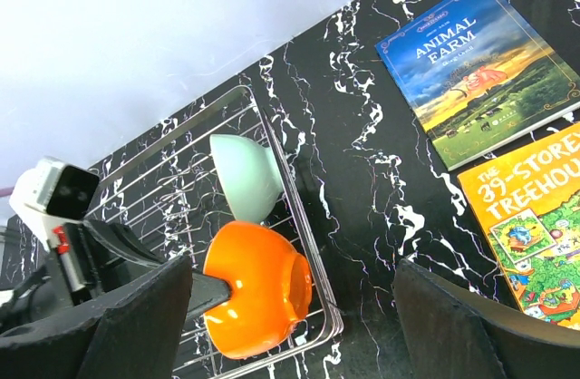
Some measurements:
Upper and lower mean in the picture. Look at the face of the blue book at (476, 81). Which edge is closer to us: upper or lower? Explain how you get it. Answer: Normal (right, down, forward): (-0.49, -0.35, -0.80)
Result: the lower edge
